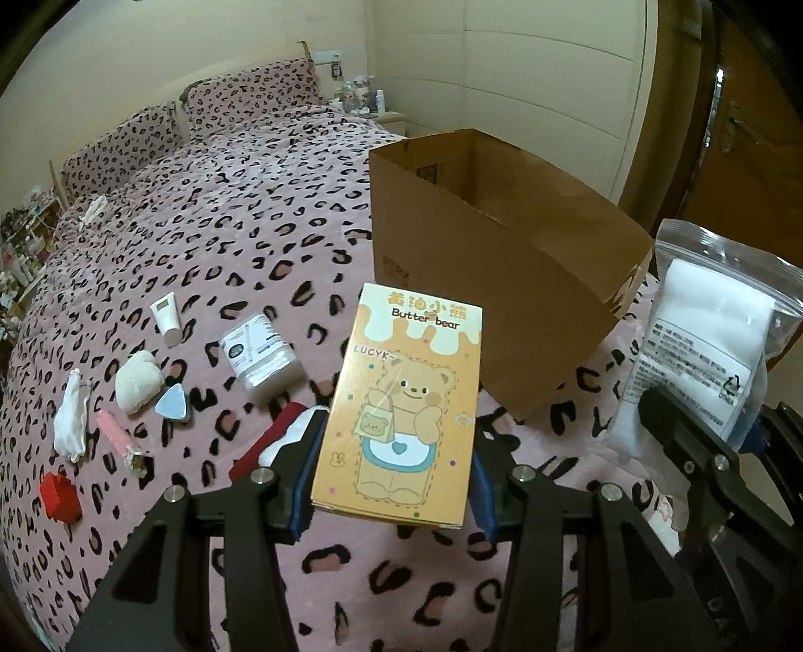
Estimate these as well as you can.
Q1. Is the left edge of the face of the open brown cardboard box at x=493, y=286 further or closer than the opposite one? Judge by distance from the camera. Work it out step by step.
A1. Normal (right, down, forward): [-0.76, 0.52, -0.39]
Result: Further.

